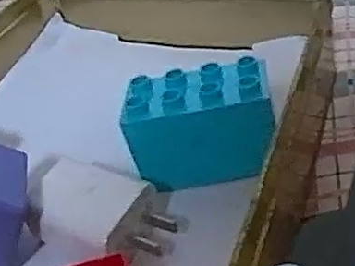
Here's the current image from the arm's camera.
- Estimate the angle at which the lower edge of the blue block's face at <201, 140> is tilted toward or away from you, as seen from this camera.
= 35 deg away
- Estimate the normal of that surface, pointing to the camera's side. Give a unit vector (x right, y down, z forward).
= [-0.05, 0.56, -0.83]
